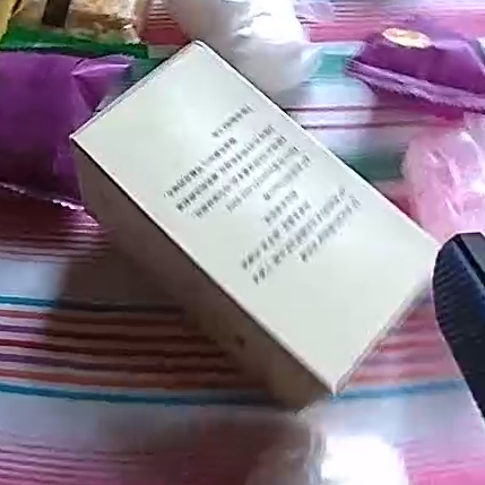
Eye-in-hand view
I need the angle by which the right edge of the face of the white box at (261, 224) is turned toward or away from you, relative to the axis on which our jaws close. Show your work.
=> Normal (right, down, forward): [0.08, -0.34, -0.94]
Line between the fingertips: [1.00, -0.01, 0.06]
Result: 1° away from me
